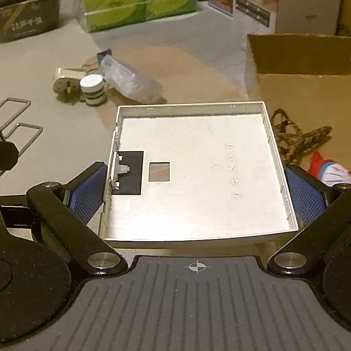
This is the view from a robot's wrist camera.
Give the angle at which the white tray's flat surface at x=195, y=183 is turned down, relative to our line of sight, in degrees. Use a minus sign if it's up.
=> -33
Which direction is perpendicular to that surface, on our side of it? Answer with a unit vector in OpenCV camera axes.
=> (-0.07, -0.56, -0.83)
